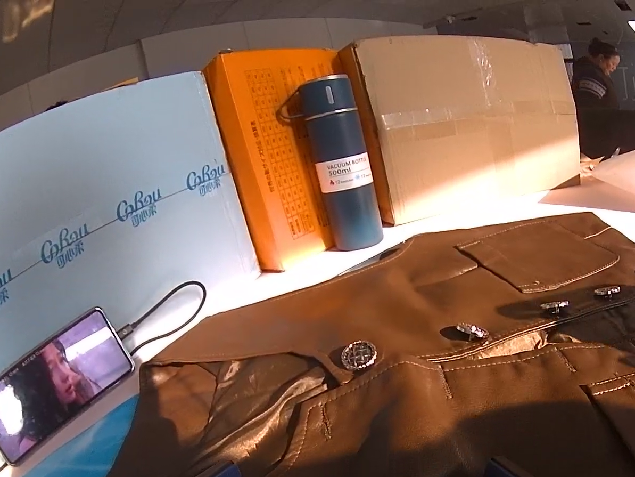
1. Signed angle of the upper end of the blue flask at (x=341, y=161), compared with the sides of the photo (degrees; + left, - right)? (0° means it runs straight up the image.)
12
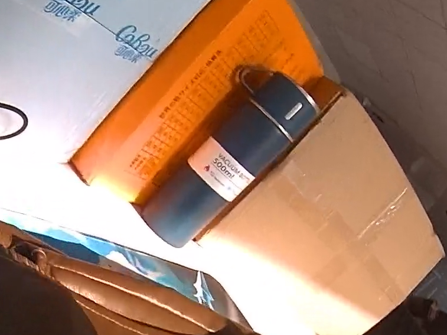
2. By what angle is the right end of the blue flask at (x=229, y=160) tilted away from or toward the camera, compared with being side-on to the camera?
4 degrees toward.
